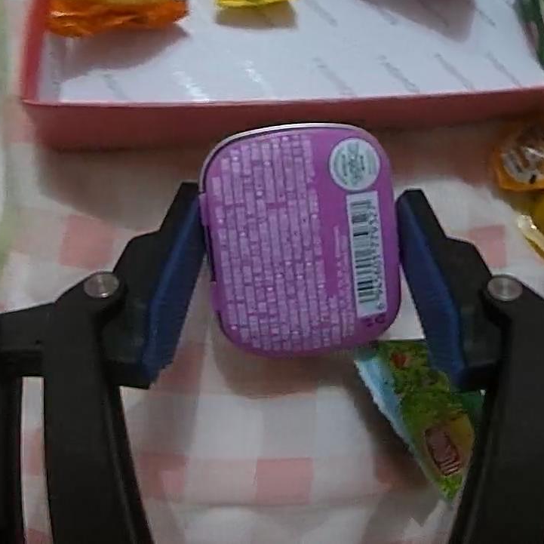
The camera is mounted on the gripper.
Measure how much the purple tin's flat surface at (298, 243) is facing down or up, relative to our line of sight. down by 7 degrees
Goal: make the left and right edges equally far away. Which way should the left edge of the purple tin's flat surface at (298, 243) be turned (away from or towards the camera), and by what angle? turn it away from the camera by 7 degrees
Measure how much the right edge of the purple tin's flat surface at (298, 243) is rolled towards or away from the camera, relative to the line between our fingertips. away from the camera by 6 degrees
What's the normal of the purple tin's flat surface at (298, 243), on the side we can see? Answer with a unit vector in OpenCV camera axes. [0.06, 0.19, -0.98]
